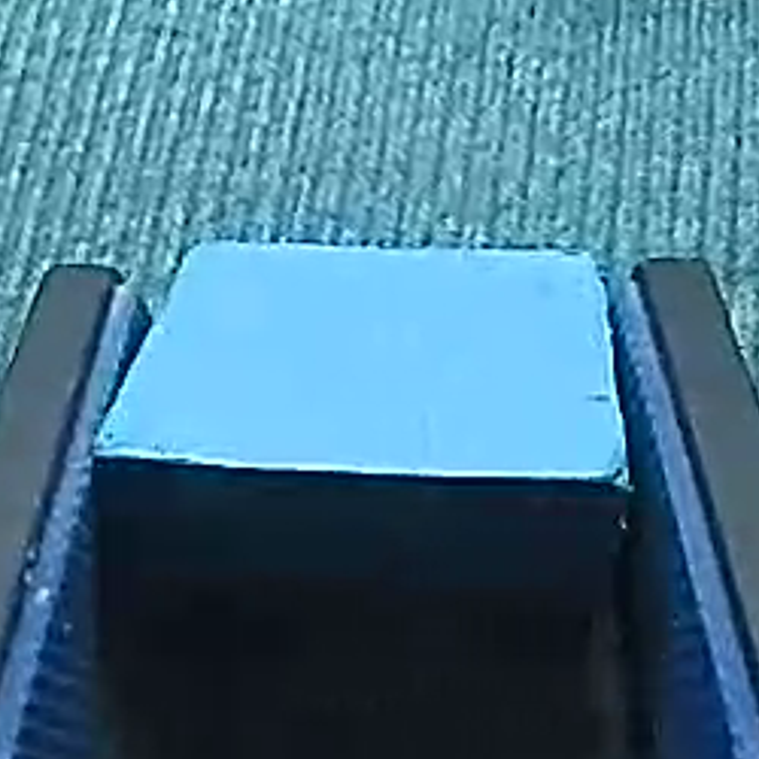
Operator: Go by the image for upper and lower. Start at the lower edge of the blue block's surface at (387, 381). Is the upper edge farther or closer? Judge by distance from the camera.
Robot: farther
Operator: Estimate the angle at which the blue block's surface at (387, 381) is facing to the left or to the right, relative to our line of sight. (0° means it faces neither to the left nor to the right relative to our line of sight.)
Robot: 2° to the right
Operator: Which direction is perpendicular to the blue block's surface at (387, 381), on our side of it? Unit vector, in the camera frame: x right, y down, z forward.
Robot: x=0.02, y=-0.84, z=-0.55
